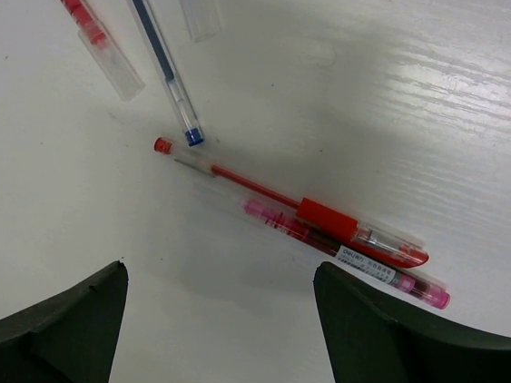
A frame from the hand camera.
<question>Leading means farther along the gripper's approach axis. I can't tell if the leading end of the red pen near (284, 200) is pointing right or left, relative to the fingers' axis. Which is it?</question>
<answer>left</answer>
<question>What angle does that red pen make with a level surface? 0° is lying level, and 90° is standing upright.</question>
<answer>3 degrees</answer>
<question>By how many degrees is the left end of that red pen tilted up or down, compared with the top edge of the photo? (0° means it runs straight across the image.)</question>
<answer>25 degrees up</answer>
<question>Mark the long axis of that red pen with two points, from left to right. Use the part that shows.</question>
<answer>(156, 141) and (424, 265)</answer>
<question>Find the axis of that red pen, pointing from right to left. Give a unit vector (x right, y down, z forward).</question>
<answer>[-0.90, -0.42, 0.16]</answer>
